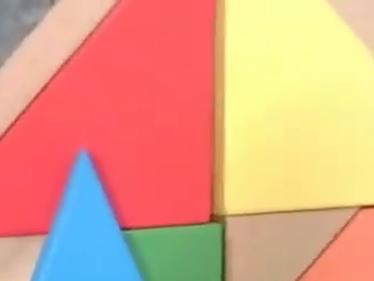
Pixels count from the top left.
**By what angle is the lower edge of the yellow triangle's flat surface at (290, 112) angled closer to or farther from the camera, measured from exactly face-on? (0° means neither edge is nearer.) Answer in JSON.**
{"direction": "closer", "degrees": 8}

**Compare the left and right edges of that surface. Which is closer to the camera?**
the left edge

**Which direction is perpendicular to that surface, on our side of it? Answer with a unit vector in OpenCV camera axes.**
(0.37, -0.10, -0.92)

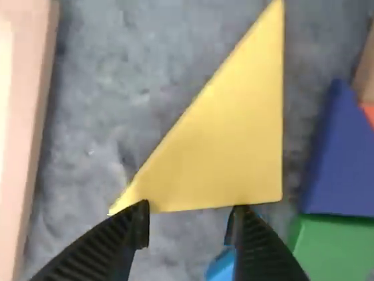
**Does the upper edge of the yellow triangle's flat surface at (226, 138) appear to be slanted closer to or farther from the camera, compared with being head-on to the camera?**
closer

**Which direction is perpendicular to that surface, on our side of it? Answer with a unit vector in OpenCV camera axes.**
(0.04, 0.33, -0.94)

